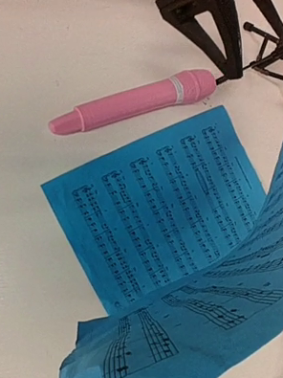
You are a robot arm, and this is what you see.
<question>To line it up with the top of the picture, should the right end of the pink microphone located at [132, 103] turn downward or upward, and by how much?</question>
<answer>turn it downward by 17 deg</answer>
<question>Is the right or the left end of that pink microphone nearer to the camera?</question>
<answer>the left end</answer>
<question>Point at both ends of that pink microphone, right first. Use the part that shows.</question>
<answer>[215, 80] and [50, 130]</answer>
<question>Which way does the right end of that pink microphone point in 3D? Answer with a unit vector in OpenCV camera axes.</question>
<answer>(0.87, -0.35, 0.34)</answer>
